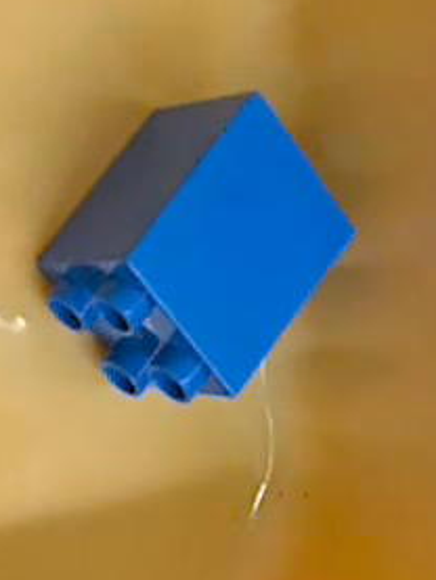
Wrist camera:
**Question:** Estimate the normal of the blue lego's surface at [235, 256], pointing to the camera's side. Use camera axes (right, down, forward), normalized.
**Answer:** (0.56, 0.01, -0.83)

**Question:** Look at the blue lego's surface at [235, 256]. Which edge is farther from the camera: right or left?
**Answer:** right

